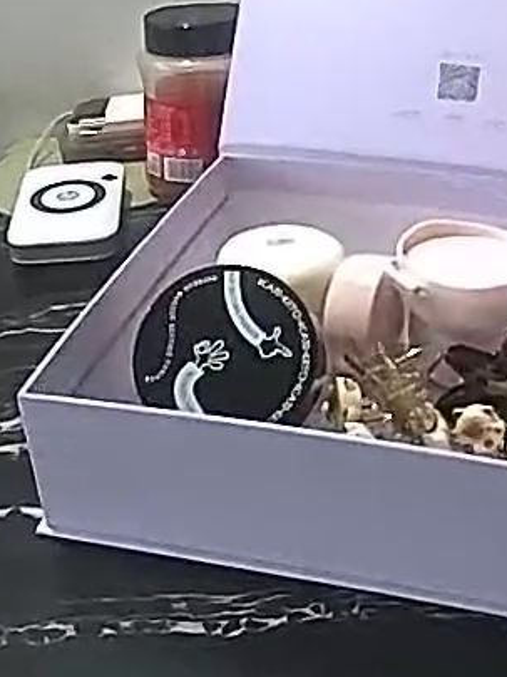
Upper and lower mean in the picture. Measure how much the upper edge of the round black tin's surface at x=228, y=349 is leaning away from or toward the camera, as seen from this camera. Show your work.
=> Normal (right, down, forward): x=-0.25, y=-0.21, z=-0.95
Result: Away from the camera by 12°
